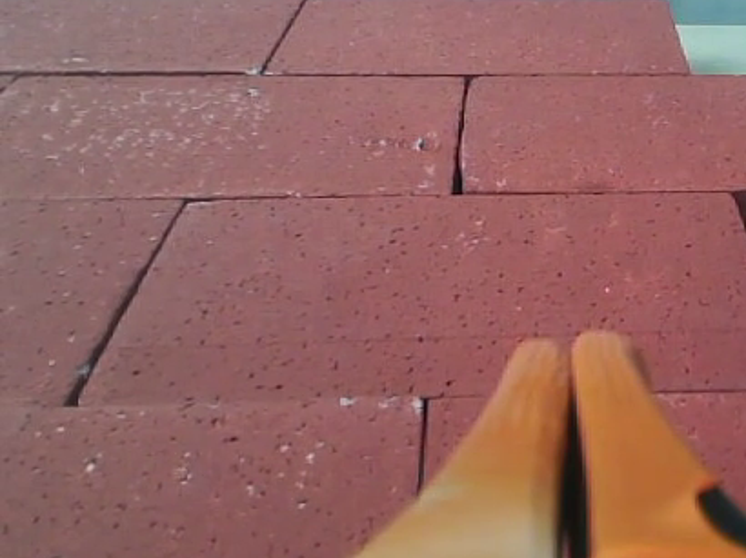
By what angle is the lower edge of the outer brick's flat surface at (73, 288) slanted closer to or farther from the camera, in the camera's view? Closer by 53 degrees
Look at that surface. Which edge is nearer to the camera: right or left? Right
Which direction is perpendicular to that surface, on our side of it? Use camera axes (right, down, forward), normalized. [-0.10, -0.77, -0.63]
